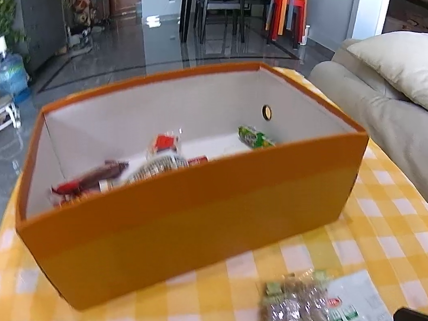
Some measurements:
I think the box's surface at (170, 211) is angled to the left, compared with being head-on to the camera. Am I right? no
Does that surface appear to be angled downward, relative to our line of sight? yes
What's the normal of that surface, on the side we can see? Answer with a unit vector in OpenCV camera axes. x=0.37, y=0.52, z=-0.77
